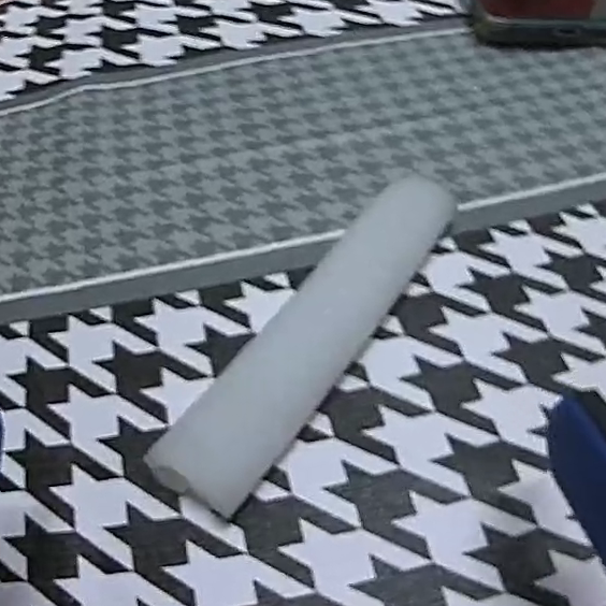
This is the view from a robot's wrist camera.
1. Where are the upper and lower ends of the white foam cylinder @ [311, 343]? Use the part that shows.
[438, 183] and [179, 498]
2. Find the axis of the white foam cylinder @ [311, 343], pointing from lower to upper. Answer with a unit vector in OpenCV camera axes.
x=0.57, y=-0.66, z=0.49
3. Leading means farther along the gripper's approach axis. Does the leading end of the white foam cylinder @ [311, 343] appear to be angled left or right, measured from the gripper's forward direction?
Right.
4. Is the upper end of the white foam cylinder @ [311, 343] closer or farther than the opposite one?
Farther.
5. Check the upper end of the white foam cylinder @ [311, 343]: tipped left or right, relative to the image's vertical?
Right.
